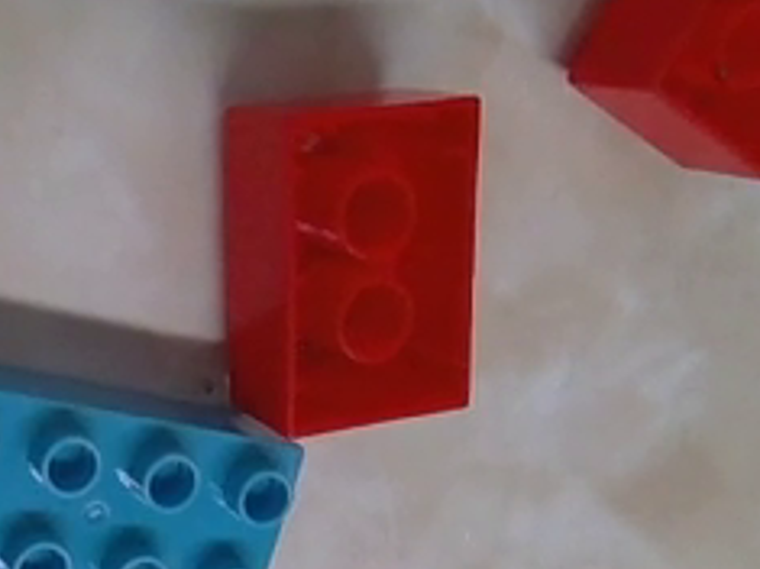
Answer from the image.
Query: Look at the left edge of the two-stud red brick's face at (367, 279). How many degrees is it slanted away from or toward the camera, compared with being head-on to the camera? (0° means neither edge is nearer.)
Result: toward by 29 deg
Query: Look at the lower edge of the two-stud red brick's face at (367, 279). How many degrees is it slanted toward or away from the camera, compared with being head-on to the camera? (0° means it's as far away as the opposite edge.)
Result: away by 12 deg
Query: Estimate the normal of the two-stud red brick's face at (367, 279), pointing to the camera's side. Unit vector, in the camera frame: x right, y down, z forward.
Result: (0.49, 0.18, -0.85)
